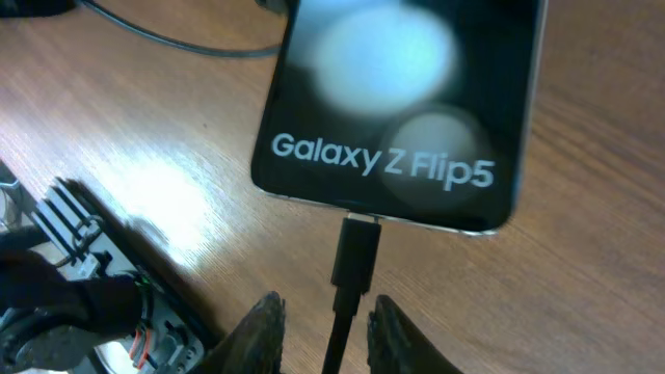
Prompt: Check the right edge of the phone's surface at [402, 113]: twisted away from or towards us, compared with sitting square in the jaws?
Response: Towards

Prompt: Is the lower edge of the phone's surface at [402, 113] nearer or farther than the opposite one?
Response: Nearer

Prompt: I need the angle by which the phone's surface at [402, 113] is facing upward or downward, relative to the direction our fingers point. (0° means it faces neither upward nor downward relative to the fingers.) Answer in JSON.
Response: {"direction": "up", "degrees": 38}

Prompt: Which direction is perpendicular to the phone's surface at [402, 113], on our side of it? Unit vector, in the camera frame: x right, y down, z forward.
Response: x=-0.23, y=-0.22, z=-0.95

